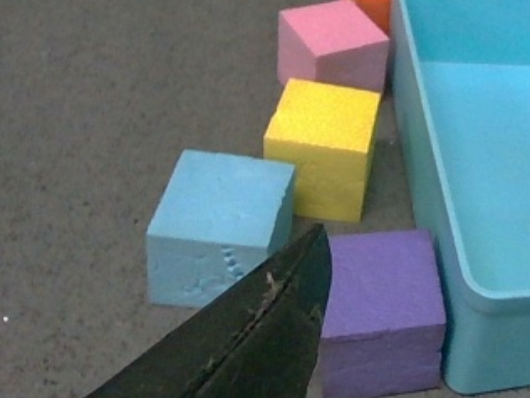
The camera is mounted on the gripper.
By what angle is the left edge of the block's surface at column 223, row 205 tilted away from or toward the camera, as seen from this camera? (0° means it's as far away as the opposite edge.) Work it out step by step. Normal (right, down, forward): [0.00, -0.67, -0.74]
Result: 3° away from the camera
